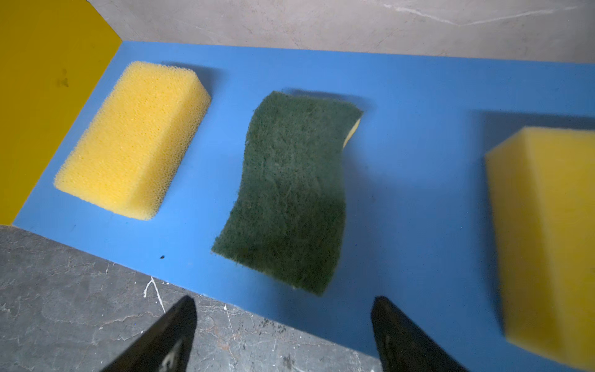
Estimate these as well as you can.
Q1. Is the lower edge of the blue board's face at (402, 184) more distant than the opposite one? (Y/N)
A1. N

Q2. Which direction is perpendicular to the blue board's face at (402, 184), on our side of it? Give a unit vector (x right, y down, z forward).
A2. (-0.10, -0.33, -0.94)

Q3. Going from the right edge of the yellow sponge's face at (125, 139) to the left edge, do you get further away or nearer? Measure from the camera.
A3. Further away.

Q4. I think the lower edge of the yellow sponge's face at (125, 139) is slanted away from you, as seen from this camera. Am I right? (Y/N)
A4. N

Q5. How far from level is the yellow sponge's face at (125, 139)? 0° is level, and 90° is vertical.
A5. 0 deg.

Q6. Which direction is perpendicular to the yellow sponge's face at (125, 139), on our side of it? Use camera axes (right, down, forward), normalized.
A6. (-0.10, -0.33, -0.94)

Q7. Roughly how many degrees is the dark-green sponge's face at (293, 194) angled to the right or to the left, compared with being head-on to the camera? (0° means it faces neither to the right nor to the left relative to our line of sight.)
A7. 8 deg to the left.

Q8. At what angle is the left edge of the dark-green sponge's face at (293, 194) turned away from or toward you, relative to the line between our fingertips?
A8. 11 deg away from me.

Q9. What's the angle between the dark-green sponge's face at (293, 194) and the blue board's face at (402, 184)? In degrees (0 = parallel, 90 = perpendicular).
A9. 1 deg.

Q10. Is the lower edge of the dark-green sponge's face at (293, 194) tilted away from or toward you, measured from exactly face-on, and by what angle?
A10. 17 deg toward me.

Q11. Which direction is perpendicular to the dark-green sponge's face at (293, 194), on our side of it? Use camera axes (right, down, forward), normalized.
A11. (-0.12, -0.32, -0.94)

